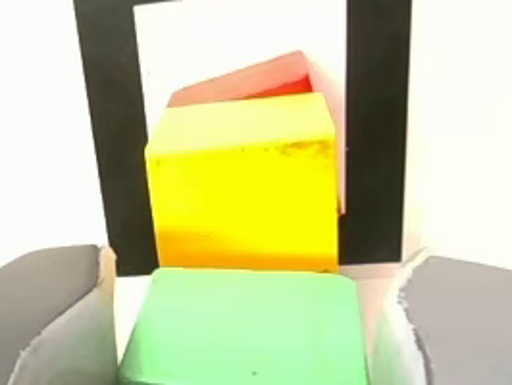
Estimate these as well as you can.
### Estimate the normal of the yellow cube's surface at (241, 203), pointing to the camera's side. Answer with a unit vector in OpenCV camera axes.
x=-0.05, y=0.29, z=-0.96

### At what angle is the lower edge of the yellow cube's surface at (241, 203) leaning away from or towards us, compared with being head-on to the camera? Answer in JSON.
{"direction": "away", "degrees": 18}

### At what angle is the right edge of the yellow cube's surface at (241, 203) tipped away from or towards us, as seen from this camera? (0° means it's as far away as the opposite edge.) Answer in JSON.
{"direction": "towards", "degrees": 4}

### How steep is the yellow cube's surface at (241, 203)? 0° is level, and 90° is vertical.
3 deg

